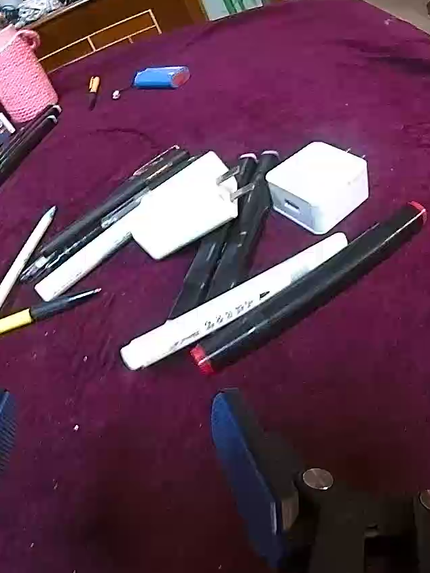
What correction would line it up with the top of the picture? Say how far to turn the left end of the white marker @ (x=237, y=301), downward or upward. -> Turn it 29° up.
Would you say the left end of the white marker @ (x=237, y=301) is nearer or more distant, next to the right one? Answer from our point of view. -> Nearer.
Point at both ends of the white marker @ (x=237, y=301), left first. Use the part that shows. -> (x=124, y=362) and (x=346, y=236)
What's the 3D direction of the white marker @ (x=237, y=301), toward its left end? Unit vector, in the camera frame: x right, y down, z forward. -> (-0.85, 0.45, -0.28)
